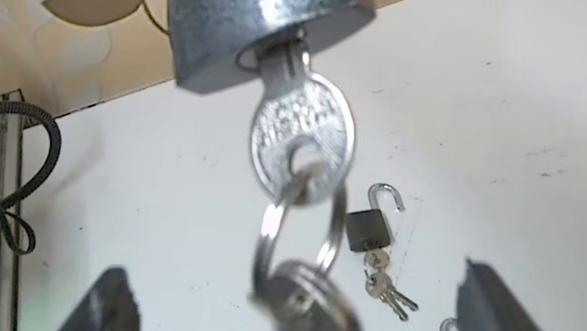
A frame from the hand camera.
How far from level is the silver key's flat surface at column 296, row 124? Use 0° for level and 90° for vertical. 54°
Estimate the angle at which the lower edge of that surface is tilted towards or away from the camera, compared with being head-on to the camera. Away by 1°
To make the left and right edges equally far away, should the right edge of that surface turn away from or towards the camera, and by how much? Turn it away from the camera by 29°
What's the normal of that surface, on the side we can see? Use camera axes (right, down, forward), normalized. x=-0.50, y=0.06, z=-0.87
